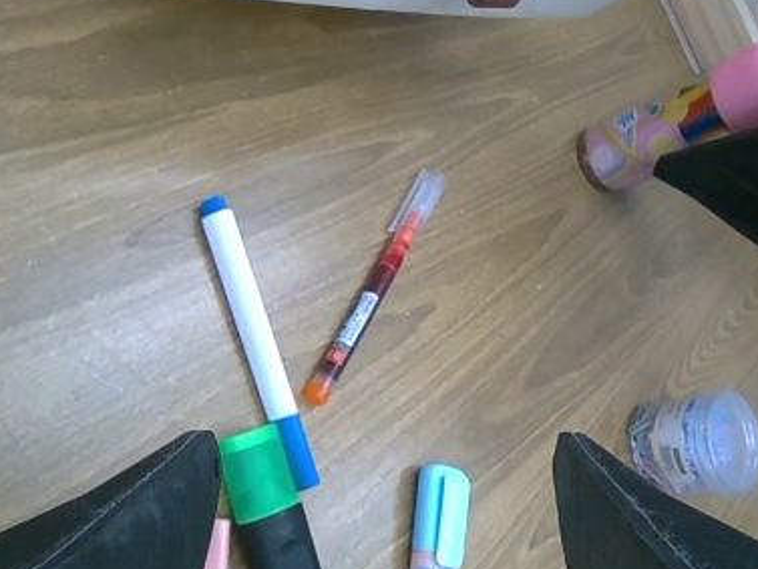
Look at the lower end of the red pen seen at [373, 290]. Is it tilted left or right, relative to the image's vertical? left
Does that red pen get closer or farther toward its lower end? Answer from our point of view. closer
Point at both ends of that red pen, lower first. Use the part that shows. [310, 407] and [437, 171]
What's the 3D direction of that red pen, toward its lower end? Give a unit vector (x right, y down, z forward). (-0.38, 0.71, -0.59)
